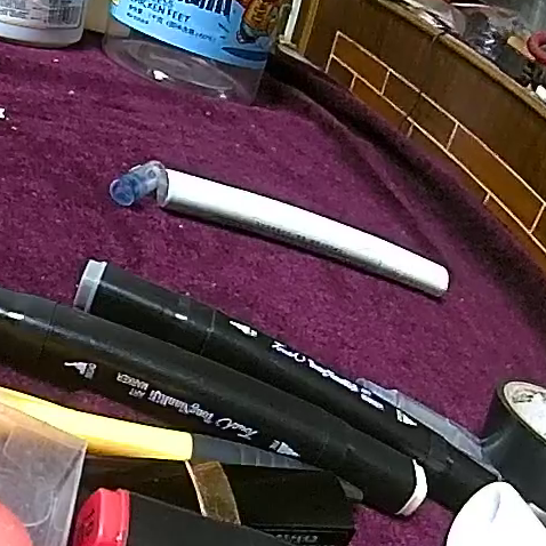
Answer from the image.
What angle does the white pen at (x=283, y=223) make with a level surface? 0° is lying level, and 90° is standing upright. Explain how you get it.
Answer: Ends: left (x=110, y=174); right (x=448, y=290)
Axis, right to left (right, down, forward): [-0.85, -0.21, -0.48]
Up: [0.44, -0.79, -0.43]
Result: 0°.
